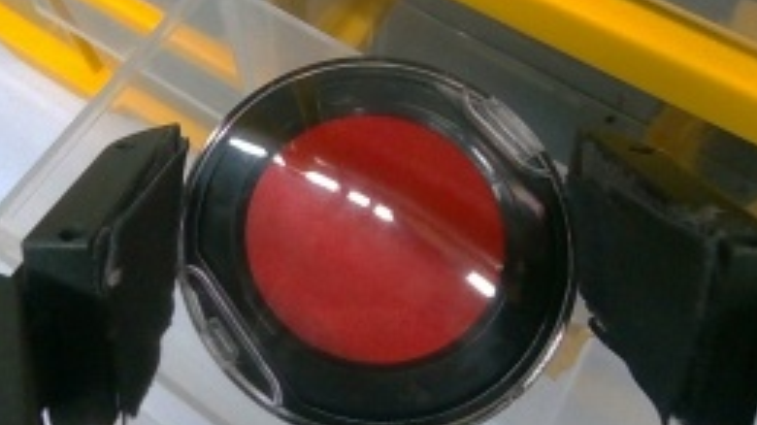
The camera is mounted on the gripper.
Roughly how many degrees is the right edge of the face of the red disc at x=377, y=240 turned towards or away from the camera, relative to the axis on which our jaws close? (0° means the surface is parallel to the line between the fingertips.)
2 deg towards.
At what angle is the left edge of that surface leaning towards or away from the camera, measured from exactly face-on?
4 deg towards.
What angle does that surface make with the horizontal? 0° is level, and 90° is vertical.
5 deg.
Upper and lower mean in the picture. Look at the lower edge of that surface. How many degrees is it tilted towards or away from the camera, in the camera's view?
21 deg towards.
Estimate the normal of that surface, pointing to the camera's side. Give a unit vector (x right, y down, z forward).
[0.06, -0.39, -0.92]
